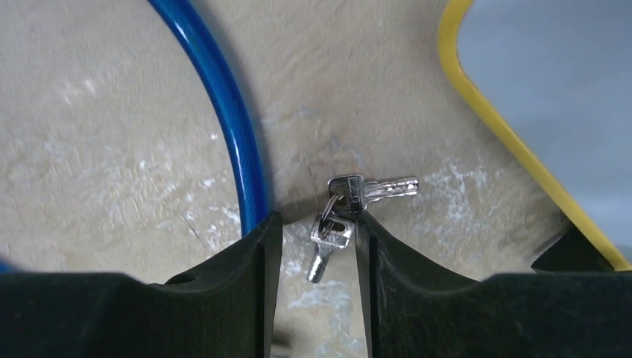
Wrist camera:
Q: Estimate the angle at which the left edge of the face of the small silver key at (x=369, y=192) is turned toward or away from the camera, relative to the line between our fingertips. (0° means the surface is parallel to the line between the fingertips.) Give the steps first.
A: Normal (right, down, forward): [0.02, 0.30, -0.95]
Line between the fingertips: [1.00, 0.00, -0.02]
Result: 2° toward the camera
